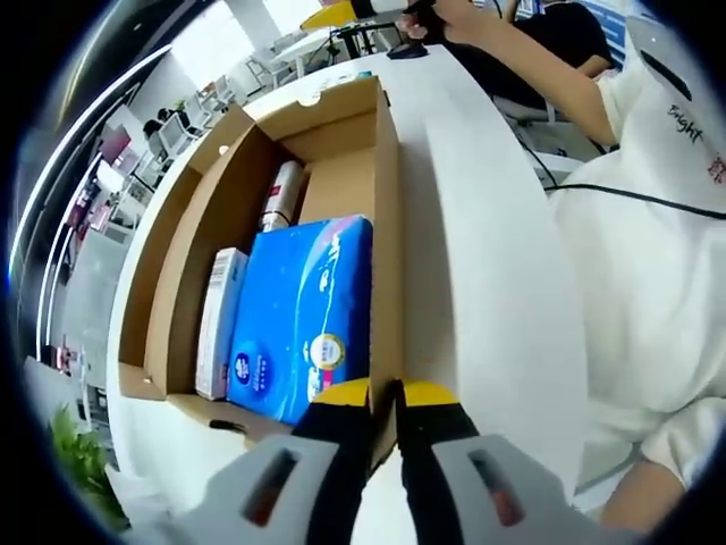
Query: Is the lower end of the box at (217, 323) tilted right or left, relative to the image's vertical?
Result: Left
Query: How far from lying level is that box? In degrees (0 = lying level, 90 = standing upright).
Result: 1°
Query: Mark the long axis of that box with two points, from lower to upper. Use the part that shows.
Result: (208, 399) and (236, 248)
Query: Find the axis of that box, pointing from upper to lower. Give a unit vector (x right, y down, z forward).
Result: x=-0.10, y=0.92, z=-0.38
